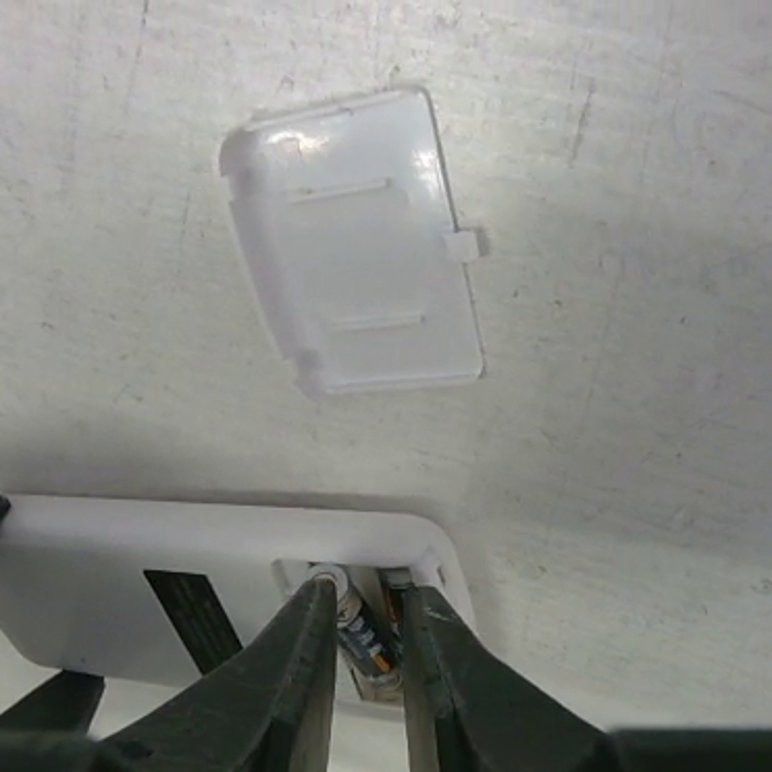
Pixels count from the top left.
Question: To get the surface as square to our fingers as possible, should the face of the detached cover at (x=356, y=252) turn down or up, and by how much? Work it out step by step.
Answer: Normal (right, down, forward): [-0.31, 0.50, -0.81]
Fingers: [0.00, -0.67, 0.74]
Result: Turn it down by 10 degrees

